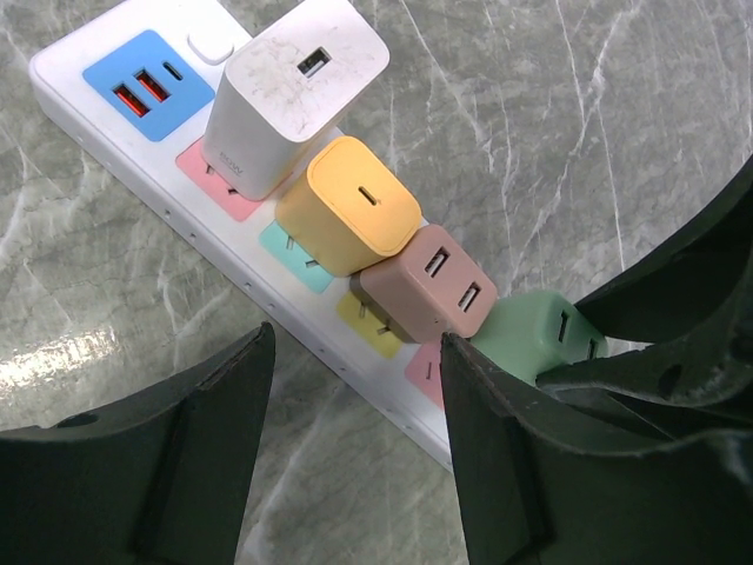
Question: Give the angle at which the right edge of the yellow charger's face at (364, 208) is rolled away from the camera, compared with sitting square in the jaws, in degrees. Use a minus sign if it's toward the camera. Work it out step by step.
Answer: Normal (right, down, forward): (0.42, -0.17, -0.89)
Line between the fingertips: (1.00, 0.01, 0.00)
Result: 25

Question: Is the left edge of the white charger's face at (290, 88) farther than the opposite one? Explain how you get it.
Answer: Normal (right, down, forward): (0.46, -0.15, -0.88)
Result: no

